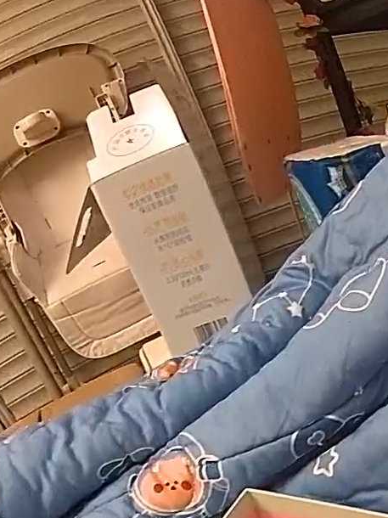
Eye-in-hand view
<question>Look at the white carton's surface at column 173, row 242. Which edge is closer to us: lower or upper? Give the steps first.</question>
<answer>Normal (right, down, forward): x=-0.09, y=0.26, z=-0.96
Result: upper</answer>
